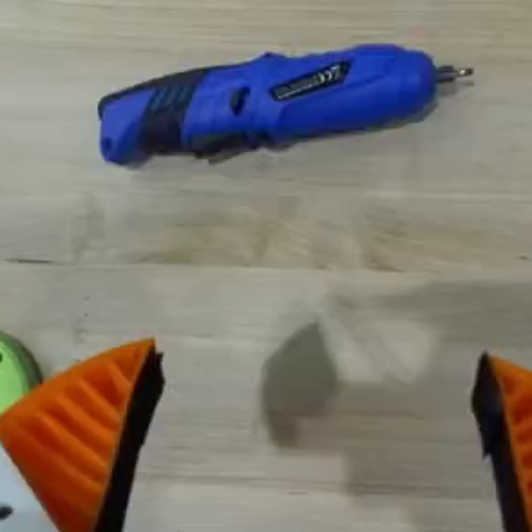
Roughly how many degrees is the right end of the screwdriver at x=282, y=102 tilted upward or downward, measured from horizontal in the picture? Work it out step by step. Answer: Ends: right x=469, y=74; left x=94, y=129
Result: 8° up
